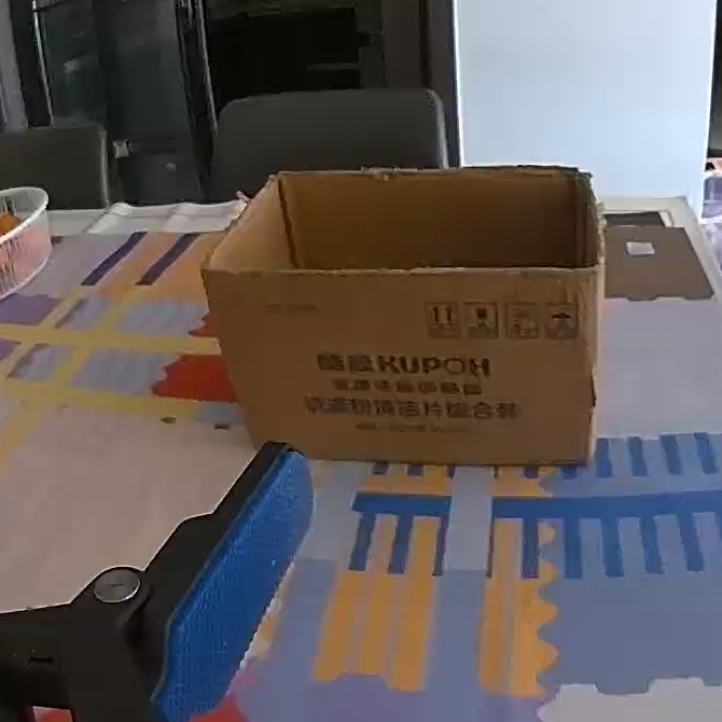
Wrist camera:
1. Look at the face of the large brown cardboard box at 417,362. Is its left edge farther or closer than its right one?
farther
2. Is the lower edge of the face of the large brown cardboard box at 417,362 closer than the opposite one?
nope
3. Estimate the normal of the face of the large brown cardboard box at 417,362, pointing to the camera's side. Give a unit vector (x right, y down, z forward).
[-0.23, 0.63, -0.74]
